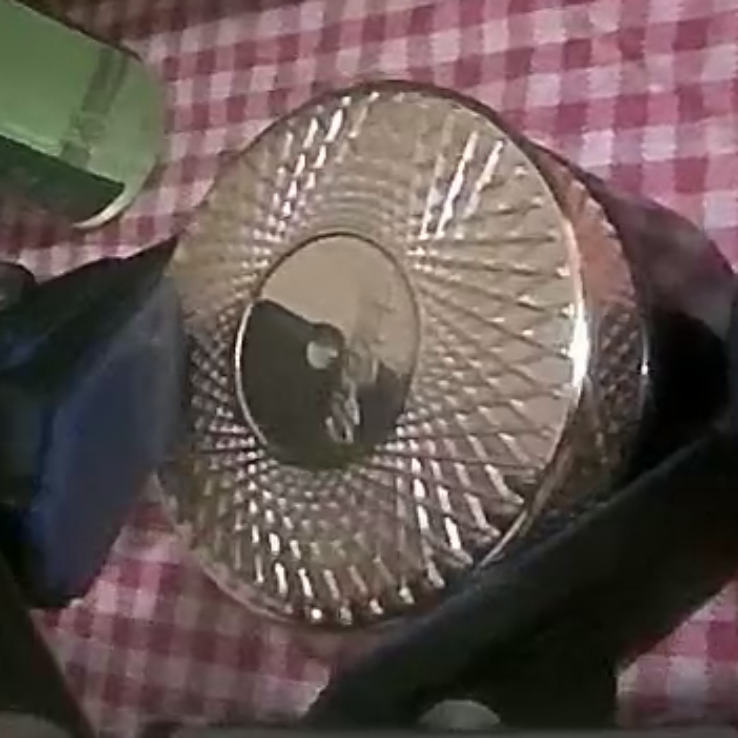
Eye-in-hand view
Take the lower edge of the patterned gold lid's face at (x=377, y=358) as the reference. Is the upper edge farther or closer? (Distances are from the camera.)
Farther

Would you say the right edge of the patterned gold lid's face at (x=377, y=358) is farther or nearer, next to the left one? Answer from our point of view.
Nearer

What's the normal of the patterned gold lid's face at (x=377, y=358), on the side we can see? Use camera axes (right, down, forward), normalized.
[-0.52, -0.23, -0.82]

